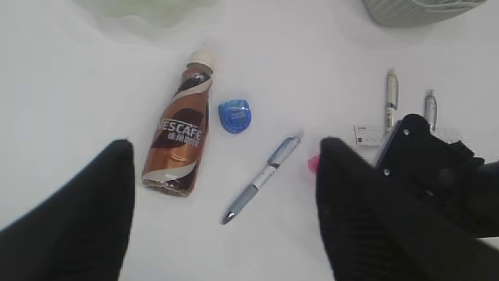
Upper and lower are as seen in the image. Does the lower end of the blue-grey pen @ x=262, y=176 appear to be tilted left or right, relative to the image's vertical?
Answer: left
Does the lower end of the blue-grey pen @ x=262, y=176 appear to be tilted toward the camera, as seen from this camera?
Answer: yep
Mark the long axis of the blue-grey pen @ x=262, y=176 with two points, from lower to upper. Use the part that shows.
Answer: x=223, y=224 and x=300, y=131
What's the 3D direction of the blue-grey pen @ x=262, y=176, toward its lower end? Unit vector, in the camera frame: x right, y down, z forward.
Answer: [-0.64, 0.70, -0.32]
